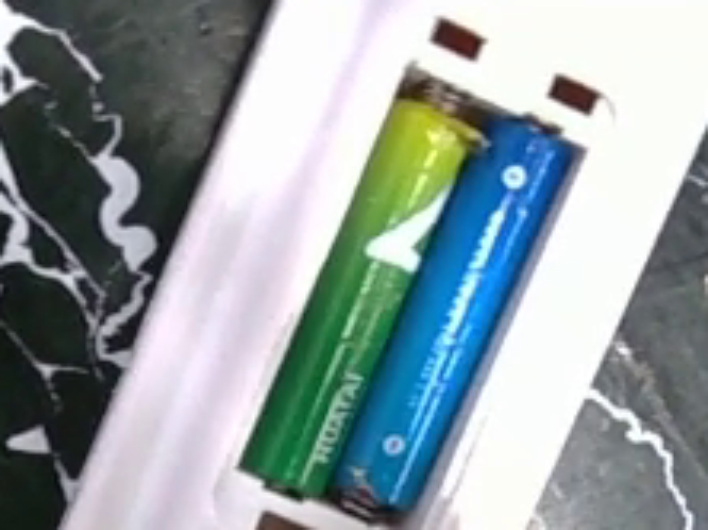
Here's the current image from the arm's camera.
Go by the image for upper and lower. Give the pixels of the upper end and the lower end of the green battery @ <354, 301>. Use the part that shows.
<433, 104> and <278, 489>
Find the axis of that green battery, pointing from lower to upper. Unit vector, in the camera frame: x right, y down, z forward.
[0.37, -0.93, 0.05]
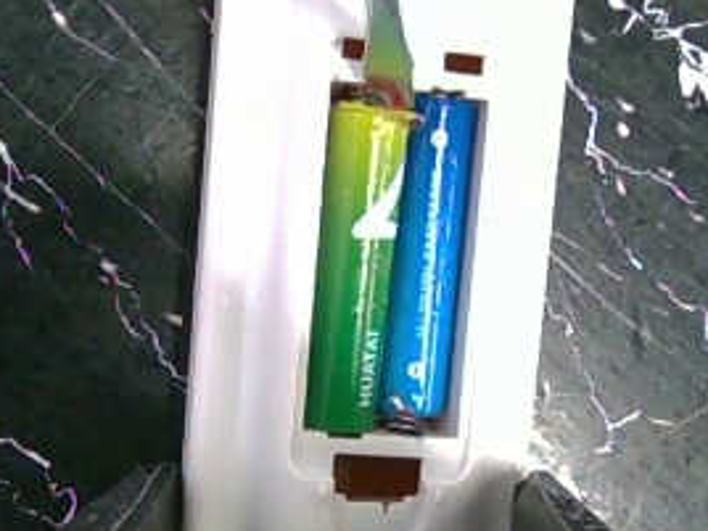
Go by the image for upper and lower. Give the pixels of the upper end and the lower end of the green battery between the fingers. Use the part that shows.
<367, 102> and <343, 435>
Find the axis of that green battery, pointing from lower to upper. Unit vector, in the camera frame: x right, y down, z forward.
[0.07, -1.00, -0.02]
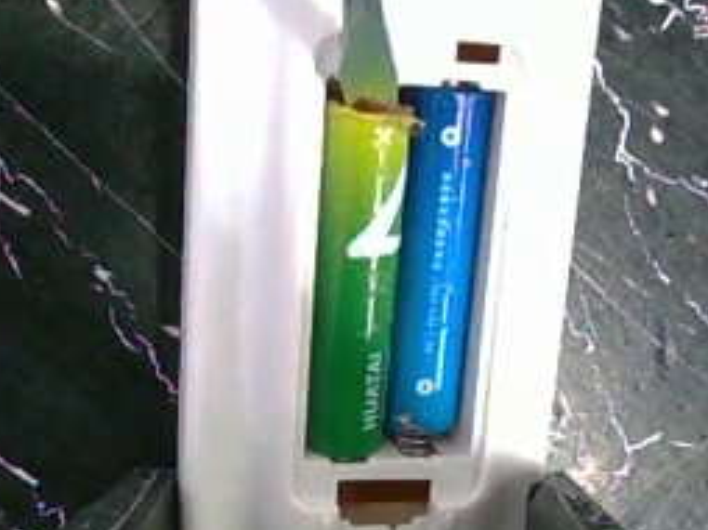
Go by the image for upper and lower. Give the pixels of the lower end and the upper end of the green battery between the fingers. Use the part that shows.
<339, 461> and <369, 102>
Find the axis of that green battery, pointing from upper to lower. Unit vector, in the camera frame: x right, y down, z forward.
[-0.08, 0.98, 0.18]
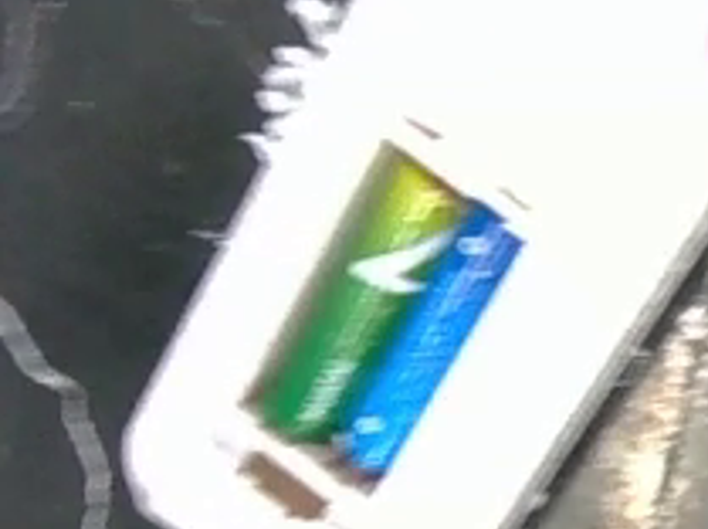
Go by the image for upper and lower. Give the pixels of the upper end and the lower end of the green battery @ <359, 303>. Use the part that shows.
<434, 175> and <282, 435>
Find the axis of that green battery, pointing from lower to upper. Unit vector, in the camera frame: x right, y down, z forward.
[0.41, -0.77, -0.50]
